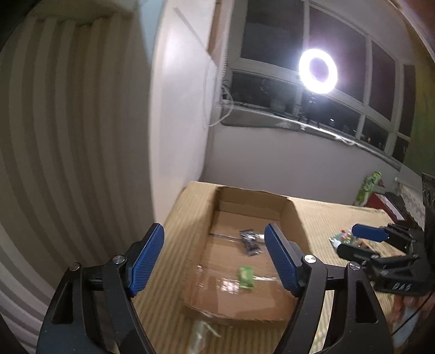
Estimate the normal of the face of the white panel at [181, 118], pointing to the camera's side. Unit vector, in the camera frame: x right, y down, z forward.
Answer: [0.99, 0.15, -0.01]
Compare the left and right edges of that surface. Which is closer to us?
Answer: the left edge
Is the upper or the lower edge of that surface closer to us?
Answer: the upper edge
